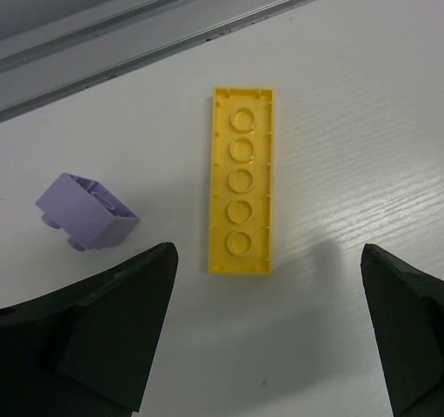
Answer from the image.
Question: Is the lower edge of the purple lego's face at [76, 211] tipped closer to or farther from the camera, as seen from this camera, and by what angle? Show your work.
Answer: Normal (right, down, forward): (-0.11, -0.08, -0.99)
Result: 5 degrees closer

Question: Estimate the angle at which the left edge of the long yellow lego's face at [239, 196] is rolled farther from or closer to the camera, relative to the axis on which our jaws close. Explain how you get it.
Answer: Normal (right, down, forward): (-0.11, -0.09, -0.99)
Line between the fingertips: (0.98, -0.01, -0.18)
Result: 4 degrees closer

